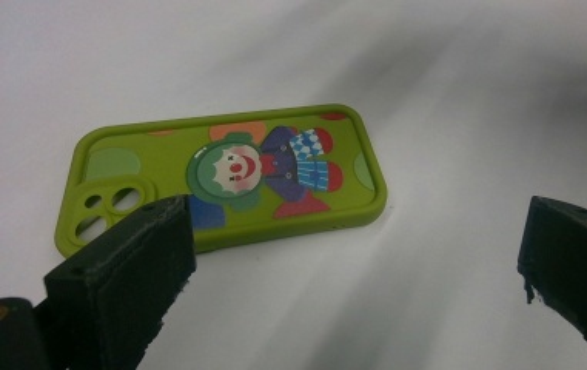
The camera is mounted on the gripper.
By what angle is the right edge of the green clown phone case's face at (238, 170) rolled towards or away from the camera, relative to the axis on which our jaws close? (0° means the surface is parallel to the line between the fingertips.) 4 degrees away from the camera
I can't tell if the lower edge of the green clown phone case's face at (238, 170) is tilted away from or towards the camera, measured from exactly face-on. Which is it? towards the camera
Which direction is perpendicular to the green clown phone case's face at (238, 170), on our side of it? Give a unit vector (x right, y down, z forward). [0.00, -0.56, -0.83]
